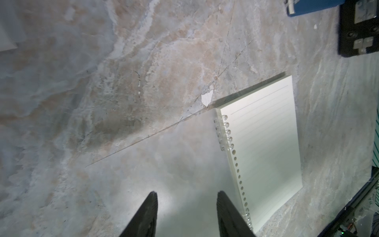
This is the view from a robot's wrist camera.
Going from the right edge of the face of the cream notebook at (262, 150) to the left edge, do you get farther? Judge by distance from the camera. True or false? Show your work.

Normal (right, down, forward): x=0.39, y=0.14, z=-0.91
Result: False

